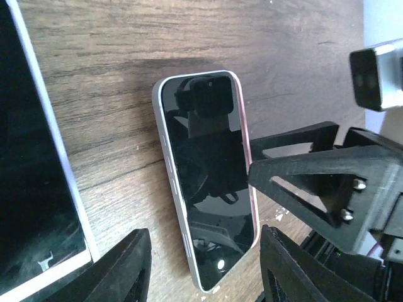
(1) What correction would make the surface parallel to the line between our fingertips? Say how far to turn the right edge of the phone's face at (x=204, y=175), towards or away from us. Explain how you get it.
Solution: Normal (right, down, forward): x=0.72, y=0.05, z=-0.70
Line between the fingertips: x=1.00, y=-0.01, z=-0.02
Result: Turn it 47° towards us
